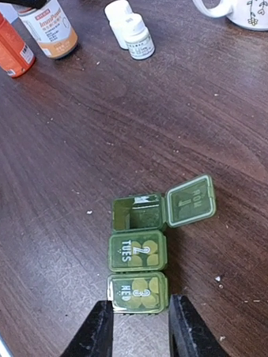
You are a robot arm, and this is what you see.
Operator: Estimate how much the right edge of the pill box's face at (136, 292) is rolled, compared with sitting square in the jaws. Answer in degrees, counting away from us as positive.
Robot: -18
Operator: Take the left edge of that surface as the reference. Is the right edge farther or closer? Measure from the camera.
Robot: Closer.
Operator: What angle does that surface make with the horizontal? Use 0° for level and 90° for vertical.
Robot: 2°.
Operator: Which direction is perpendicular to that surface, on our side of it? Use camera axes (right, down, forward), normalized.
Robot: [-0.33, -0.42, -0.84]
